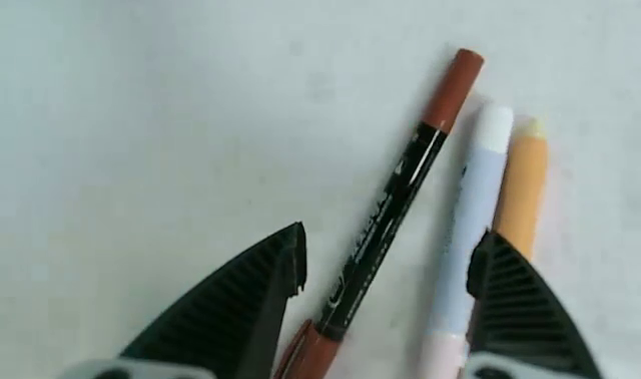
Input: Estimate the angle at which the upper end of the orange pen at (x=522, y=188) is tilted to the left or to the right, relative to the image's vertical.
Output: right by 10 deg
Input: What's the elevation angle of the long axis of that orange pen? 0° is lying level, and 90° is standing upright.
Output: 3 deg
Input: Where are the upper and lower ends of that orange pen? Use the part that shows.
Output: (x=535, y=119) and (x=510, y=255)
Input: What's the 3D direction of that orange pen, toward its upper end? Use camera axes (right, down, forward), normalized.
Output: x=0.17, y=-0.98, z=-0.08
